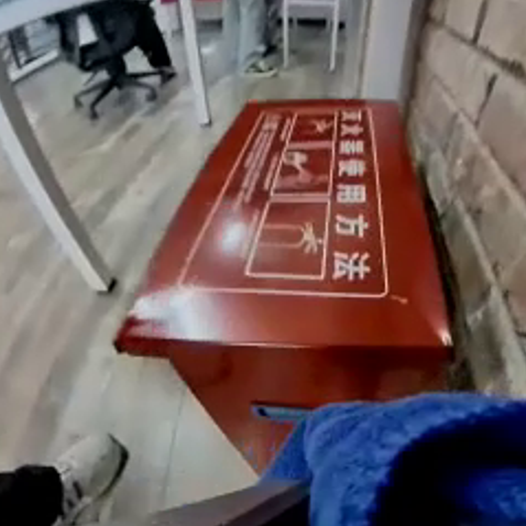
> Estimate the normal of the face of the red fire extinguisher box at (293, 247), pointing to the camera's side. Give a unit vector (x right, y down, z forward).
x=-0.17, y=-0.71, z=-0.68
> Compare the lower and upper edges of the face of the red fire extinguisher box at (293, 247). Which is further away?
Upper.
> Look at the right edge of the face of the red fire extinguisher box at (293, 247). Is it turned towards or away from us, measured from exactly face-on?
Towards.
